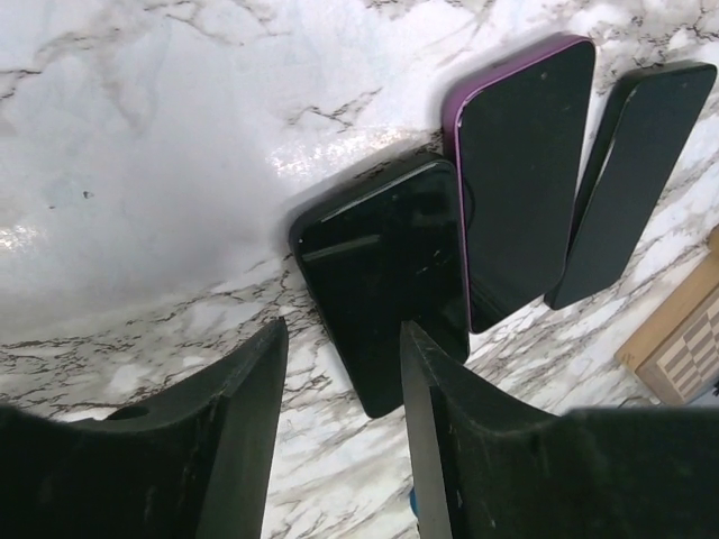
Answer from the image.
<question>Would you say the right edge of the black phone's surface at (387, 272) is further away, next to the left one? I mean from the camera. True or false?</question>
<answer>True</answer>
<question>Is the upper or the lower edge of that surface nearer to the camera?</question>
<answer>Upper</answer>
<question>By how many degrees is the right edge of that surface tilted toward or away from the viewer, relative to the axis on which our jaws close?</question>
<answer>Away by 28 degrees</answer>
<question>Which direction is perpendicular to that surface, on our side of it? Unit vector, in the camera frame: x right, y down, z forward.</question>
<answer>[0.47, 0.54, -0.70]</answer>
